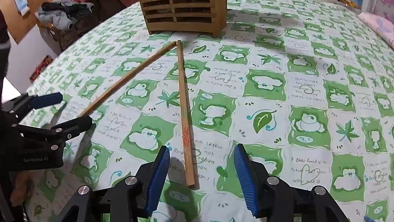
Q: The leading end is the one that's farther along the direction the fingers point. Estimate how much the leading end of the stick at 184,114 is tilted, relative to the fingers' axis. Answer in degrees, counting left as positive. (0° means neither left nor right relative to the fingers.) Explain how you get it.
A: Ends: upper 180,40; lower 191,187
Axis, lower to upper (right, down, forward): x=-0.11, y=-0.78, z=0.62
Fingers: x=0.03, y=-0.28, z=0.96
Result: 9
